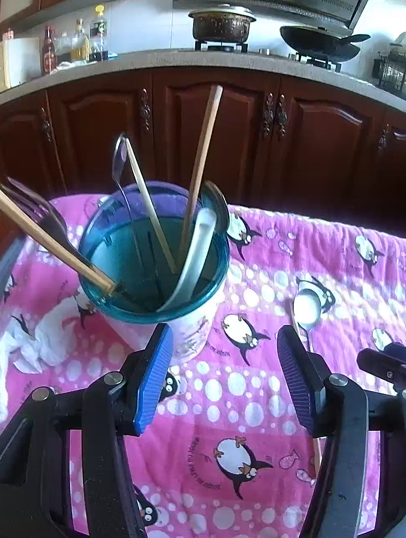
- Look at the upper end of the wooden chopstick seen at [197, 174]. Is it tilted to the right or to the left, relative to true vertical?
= To the right.
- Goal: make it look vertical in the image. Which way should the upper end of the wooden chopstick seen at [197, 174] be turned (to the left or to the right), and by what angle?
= Turn it 12° to the left.
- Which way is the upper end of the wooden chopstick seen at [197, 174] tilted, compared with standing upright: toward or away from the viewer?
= Away from the viewer.
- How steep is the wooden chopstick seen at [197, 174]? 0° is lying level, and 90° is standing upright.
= 66°.
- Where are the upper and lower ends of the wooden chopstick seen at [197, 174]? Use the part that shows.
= [218, 84] and [180, 266]
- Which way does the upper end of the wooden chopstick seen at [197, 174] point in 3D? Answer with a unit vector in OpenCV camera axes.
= [0.18, -0.90, -0.41]
